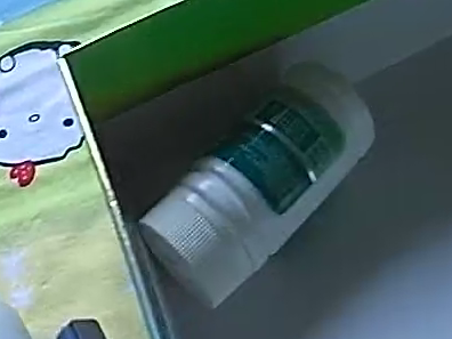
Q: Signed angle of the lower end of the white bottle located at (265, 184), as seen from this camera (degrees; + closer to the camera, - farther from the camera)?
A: 19
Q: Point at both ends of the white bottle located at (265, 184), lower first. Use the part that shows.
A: (171, 274) and (354, 90)
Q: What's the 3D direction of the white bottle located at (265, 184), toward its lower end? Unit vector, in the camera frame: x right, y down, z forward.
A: x=-0.70, y=0.65, z=-0.29
